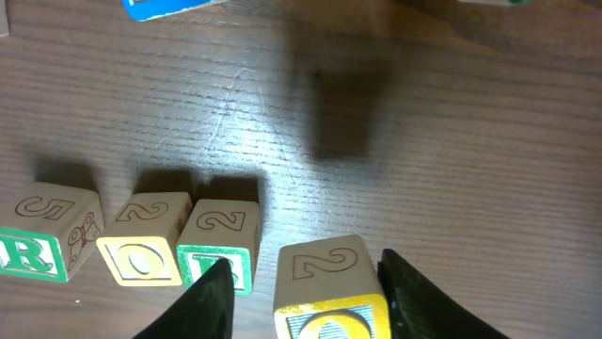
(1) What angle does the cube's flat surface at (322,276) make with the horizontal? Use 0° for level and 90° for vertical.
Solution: 83°
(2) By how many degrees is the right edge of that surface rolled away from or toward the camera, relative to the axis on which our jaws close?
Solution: toward the camera by 10°
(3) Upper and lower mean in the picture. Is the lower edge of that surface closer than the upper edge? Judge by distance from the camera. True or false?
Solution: true
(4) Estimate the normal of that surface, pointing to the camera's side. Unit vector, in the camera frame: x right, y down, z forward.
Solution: x=-0.17, y=-0.90, z=-0.41
